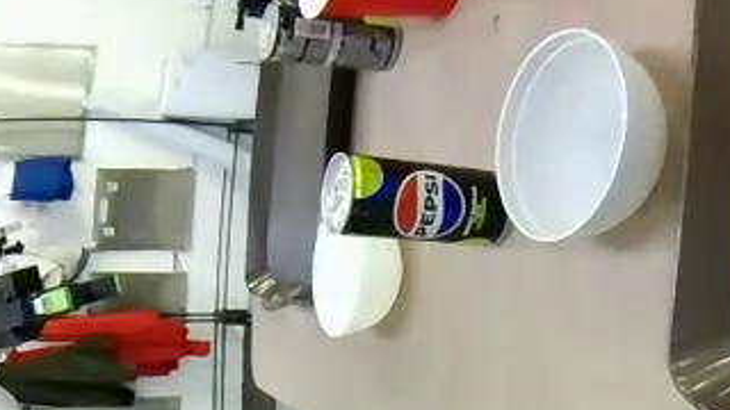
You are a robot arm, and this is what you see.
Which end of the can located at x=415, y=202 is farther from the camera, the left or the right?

The right end

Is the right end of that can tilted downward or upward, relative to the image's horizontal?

Downward

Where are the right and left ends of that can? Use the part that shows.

x=509, y=217 and x=321, y=190

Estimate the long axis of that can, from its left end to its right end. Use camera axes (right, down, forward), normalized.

[0.93, 0.13, 0.35]

